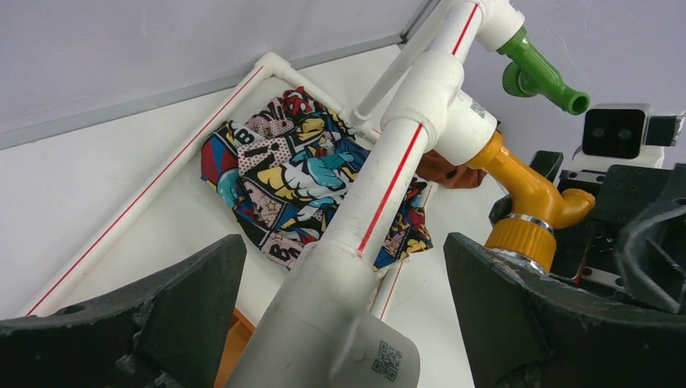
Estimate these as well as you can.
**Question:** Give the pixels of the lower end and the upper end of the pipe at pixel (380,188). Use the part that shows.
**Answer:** (345,253) and (416,121)

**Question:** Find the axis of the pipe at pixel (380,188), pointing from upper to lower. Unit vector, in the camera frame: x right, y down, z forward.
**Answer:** [-0.44, 0.73, -0.52]

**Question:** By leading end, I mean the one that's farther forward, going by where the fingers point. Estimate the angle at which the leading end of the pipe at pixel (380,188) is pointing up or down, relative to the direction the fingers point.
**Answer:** Up by 3°.

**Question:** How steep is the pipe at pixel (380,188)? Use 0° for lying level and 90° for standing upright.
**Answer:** 0°.

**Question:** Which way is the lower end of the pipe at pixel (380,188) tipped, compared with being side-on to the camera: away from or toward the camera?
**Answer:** Toward.

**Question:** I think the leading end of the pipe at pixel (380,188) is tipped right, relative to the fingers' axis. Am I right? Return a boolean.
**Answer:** True

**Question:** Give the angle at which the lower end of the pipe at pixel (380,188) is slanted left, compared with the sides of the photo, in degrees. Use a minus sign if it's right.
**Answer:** 28

